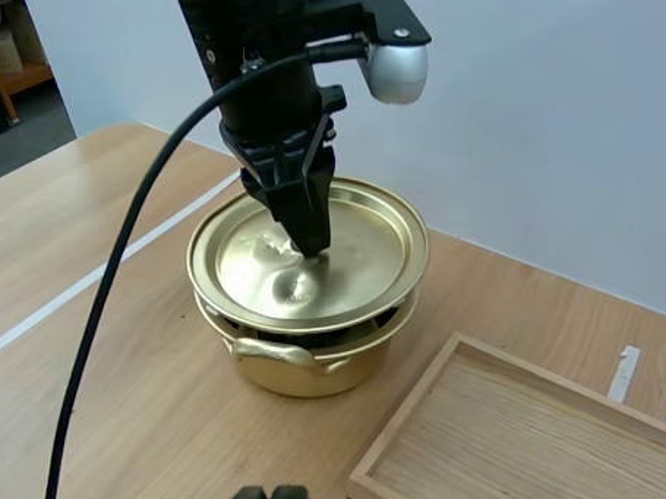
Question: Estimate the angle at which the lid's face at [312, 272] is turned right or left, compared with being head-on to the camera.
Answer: 2 degrees left.

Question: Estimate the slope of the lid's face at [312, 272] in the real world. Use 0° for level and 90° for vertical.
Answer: 1 degree.

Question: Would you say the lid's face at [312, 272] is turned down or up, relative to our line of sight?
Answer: Up.

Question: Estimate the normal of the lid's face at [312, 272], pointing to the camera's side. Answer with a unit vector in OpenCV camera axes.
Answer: (0.00, -0.79, -0.62)

